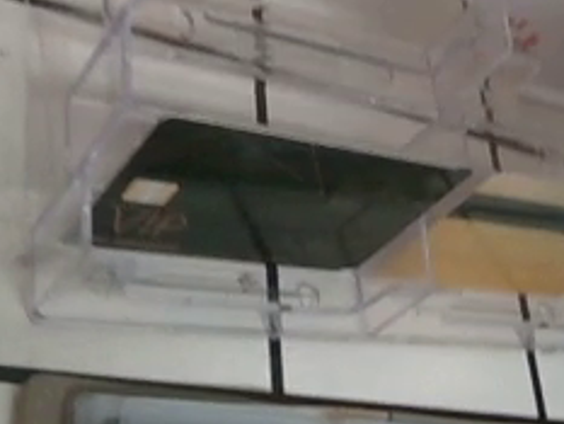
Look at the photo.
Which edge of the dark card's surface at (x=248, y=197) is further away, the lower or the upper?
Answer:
the lower edge
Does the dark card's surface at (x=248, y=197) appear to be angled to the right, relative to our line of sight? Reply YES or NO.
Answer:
YES
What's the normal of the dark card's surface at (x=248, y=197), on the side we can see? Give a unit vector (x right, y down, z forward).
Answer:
[0.22, 0.86, -0.47]
